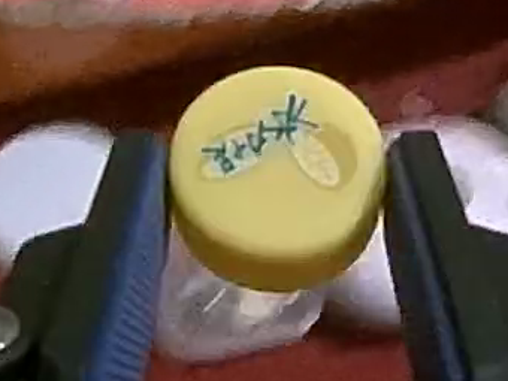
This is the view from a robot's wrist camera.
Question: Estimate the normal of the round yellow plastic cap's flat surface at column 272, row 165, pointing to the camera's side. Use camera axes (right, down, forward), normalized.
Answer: x=0.01, y=-0.35, z=-0.94

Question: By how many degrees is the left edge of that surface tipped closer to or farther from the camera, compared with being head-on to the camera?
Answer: closer by 2°

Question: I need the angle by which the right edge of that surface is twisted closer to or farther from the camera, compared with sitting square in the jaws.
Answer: farther by 1°

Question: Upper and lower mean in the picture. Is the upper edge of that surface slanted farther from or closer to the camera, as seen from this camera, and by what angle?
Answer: farther by 22°

